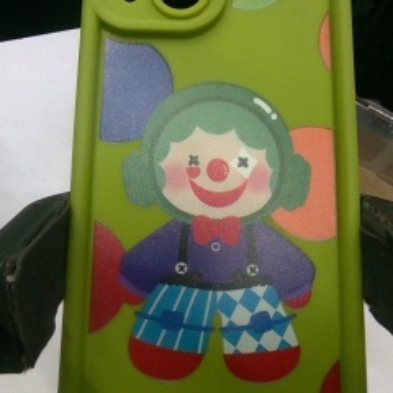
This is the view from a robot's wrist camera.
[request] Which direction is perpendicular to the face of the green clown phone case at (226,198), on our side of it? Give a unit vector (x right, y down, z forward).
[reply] (0.00, -0.12, -0.99)
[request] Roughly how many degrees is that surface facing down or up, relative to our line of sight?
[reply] 6 degrees up.
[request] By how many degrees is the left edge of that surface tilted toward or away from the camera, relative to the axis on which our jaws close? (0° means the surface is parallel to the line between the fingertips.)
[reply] 4 degrees away from the camera.
